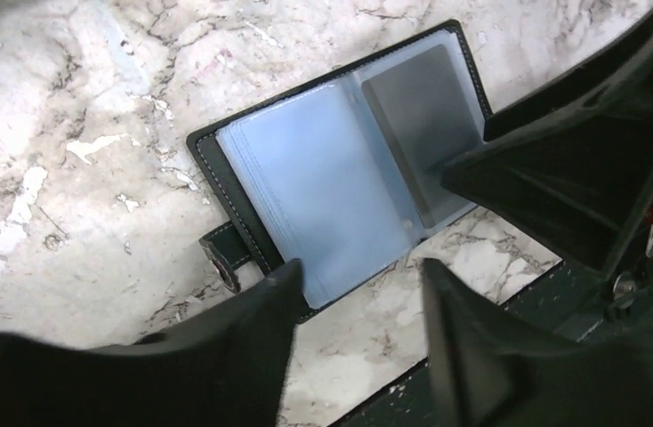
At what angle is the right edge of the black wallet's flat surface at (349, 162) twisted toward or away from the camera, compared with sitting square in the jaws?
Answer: away from the camera by 25°
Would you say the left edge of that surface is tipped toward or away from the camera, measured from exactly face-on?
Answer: toward the camera
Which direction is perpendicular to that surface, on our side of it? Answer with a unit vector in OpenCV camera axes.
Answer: [0.30, 0.08, -0.95]
